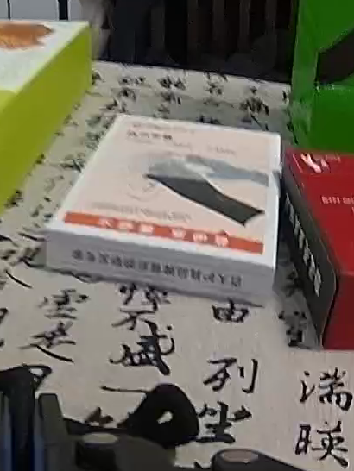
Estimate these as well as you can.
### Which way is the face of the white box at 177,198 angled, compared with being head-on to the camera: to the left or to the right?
to the right

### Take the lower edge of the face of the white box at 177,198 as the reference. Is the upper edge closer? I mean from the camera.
no

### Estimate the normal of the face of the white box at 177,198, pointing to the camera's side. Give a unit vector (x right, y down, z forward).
x=0.08, y=-0.84, z=-0.54

